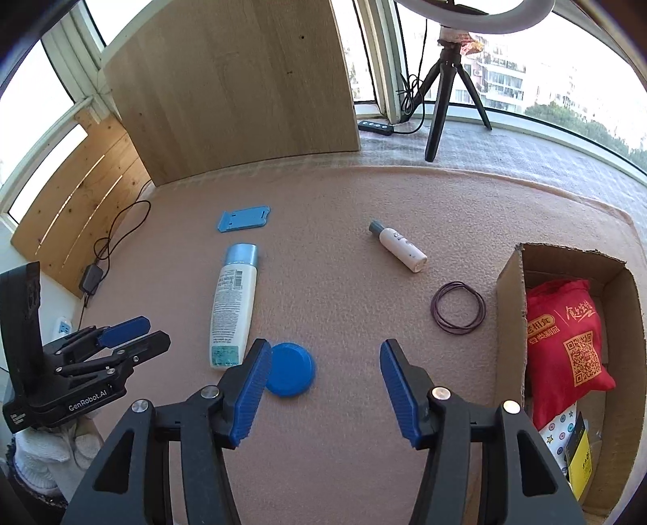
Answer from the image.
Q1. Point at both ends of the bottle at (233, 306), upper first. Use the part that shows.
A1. (246, 242) and (223, 370)

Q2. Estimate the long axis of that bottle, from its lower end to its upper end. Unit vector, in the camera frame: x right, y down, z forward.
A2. (0.05, -0.87, 0.50)

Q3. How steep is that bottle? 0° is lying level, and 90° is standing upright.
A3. 3°

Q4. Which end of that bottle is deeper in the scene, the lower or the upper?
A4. the upper end

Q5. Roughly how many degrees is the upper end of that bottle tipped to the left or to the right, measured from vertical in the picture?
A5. to the right by 10°

